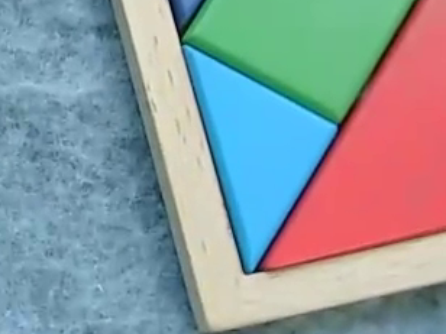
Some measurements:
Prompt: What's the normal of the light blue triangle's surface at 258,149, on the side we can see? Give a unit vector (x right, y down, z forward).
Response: [0.27, -0.20, -0.94]

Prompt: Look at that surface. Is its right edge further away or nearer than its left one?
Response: further away

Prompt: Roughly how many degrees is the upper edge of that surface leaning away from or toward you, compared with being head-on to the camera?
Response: 14 degrees away

